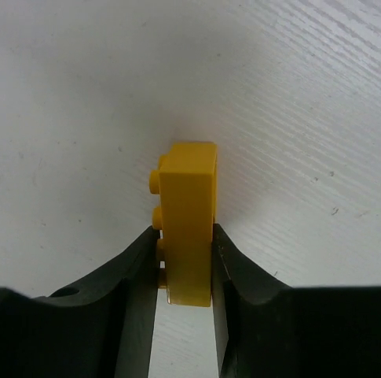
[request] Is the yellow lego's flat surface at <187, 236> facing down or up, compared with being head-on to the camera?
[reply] down
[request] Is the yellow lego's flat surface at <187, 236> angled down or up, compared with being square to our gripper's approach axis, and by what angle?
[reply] 23 degrees up
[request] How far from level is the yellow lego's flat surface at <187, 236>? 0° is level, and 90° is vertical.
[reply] 2 degrees
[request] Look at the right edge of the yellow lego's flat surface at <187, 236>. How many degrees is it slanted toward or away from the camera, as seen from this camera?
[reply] 8 degrees toward the camera
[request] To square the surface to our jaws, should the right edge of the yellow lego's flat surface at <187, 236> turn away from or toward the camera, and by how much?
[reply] turn it 5 degrees away from the camera
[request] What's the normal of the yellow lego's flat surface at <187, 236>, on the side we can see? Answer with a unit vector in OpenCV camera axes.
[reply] x=-0.10, y=0.45, z=-0.89
